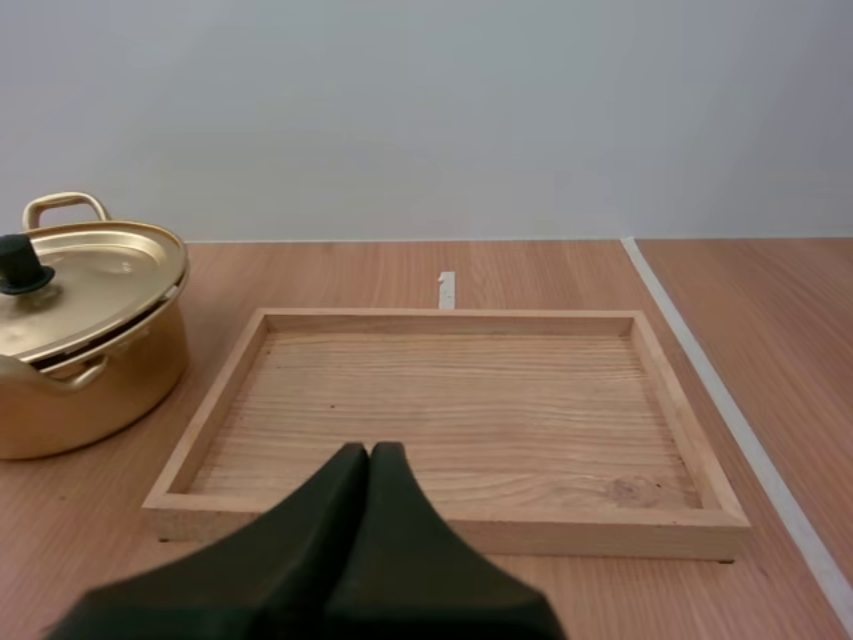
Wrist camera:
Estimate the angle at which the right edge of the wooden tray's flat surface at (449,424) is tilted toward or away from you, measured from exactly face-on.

0°

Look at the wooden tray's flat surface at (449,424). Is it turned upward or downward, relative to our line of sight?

up

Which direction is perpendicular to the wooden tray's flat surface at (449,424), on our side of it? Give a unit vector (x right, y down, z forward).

x=-0.03, y=-0.81, z=-0.58

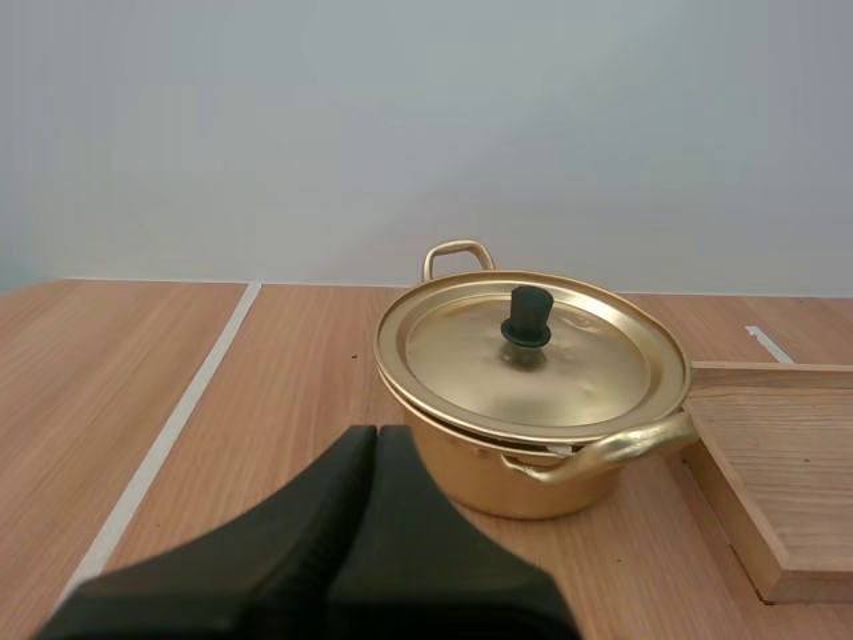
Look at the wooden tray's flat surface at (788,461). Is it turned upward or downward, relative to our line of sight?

up

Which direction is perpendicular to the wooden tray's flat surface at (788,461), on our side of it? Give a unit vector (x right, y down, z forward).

x=0.03, y=-0.86, z=-0.51

